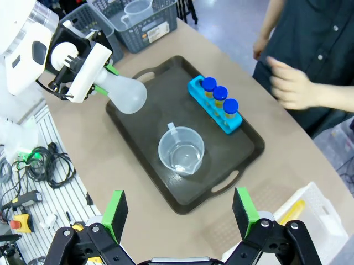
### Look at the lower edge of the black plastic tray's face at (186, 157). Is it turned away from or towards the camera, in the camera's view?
towards

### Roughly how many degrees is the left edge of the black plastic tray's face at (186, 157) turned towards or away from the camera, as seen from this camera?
away by 5 degrees

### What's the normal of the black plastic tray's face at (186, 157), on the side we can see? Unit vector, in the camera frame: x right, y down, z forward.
[-0.13, -0.31, -0.94]

